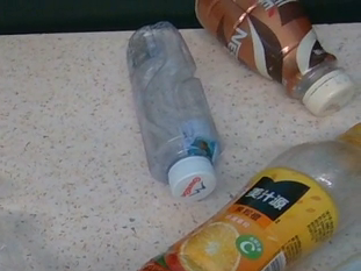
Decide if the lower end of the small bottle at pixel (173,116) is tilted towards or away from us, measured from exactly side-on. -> Towards
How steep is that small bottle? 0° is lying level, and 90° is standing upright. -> 5 degrees
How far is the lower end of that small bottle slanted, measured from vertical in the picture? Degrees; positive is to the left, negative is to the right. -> -17
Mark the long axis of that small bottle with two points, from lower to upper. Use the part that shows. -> (198,199) and (145,26)
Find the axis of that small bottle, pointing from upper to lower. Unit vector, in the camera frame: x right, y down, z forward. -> [0.25, 0.73, -0.64]
